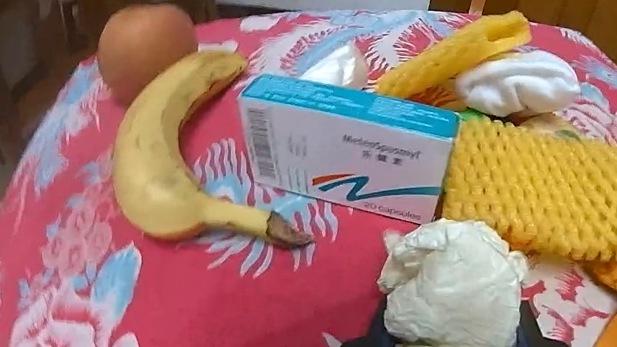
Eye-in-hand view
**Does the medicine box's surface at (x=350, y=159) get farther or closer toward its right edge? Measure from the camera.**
Closer

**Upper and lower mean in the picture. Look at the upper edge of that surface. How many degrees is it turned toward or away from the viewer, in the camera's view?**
40° toward

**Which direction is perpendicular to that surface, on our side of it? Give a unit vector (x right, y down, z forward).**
[-0.40, 0.64, -0.66]

